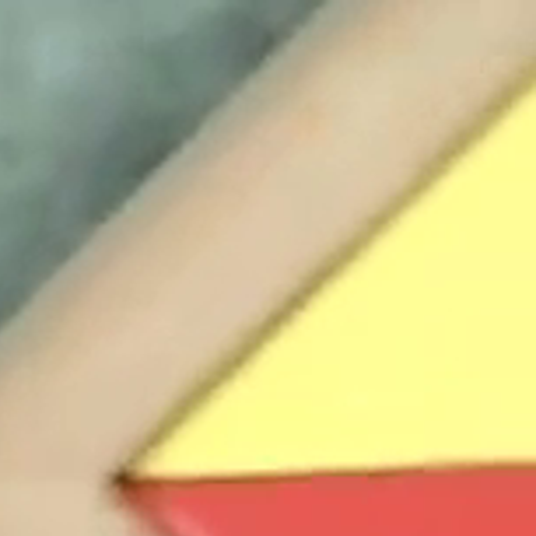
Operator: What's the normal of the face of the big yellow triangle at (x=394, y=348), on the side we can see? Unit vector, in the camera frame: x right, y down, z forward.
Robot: (0.40, -0.04, -0.92)
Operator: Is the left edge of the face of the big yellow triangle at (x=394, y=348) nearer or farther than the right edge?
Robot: nearer
